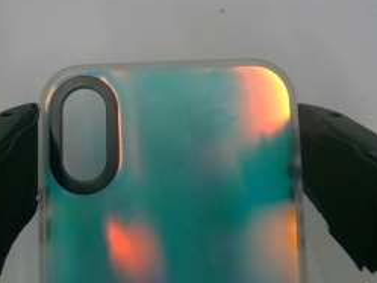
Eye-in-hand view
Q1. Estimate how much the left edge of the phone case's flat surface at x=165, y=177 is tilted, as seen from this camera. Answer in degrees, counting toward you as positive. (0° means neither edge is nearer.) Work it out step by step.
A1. Normal (right, down, forward): (0.20, 0.00, -0.98)
Result: 7

